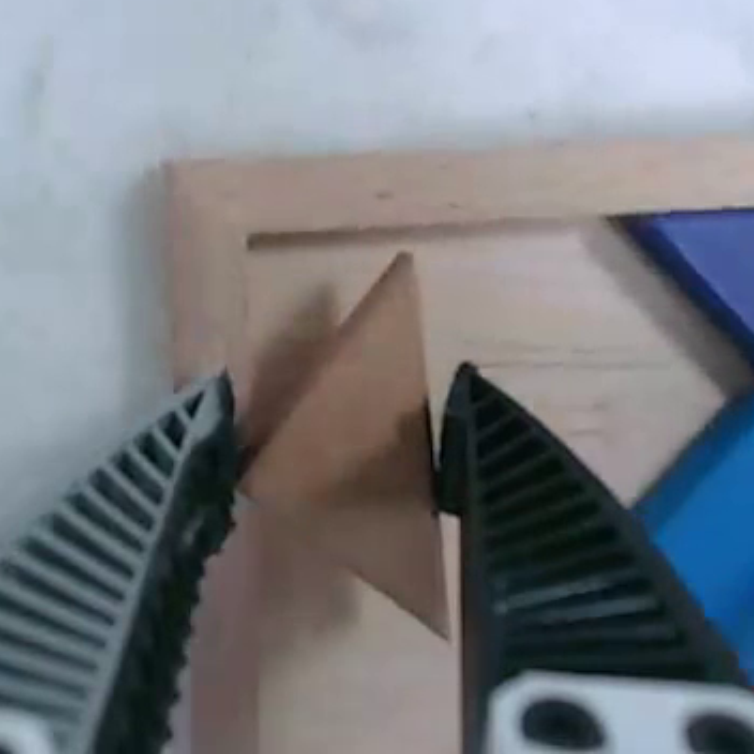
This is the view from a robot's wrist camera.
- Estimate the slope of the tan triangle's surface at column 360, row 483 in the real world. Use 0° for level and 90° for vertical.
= 3 degrees
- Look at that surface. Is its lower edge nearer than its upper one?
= no
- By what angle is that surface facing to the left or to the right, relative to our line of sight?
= 14 degrees right
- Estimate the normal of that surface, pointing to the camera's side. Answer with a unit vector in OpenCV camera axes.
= x=0.24, y=0.24, z=-0.94
